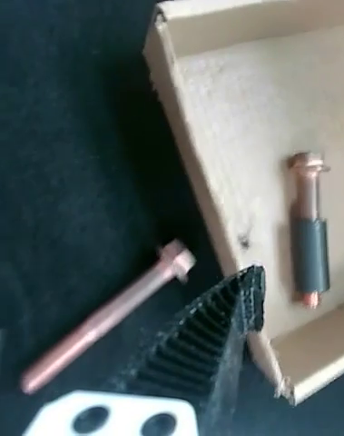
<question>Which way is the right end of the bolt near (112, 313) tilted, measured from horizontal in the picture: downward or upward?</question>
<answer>up</answer>
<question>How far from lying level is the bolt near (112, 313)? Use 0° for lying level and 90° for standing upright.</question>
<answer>5 degrees</answer>
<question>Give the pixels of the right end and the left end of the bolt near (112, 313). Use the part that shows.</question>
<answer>(189, 251) and (20, 388)</answer>
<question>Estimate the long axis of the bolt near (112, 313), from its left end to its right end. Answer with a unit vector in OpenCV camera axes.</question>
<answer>x=0.78, y=-0.62, z=0.11</answer>
